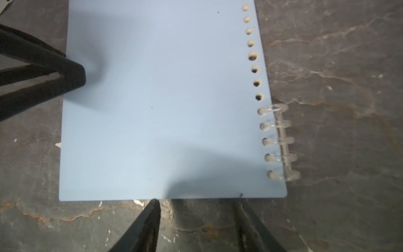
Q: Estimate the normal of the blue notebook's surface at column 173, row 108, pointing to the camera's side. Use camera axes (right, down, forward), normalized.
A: (-0.16, -0.12, -0.98)
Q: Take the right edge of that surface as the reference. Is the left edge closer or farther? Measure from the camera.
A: farther
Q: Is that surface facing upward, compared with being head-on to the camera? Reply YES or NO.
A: YES
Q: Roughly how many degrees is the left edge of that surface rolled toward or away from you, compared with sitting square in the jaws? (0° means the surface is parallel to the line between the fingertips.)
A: away from me by 11°
